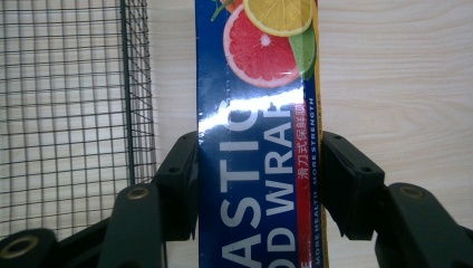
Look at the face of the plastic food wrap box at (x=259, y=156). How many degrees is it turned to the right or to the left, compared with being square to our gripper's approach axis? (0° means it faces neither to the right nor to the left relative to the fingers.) To the left by 4°.
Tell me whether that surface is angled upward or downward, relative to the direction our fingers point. Upward.
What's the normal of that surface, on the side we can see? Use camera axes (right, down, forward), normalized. x=-0.06, y=-0.10, z=-0.99
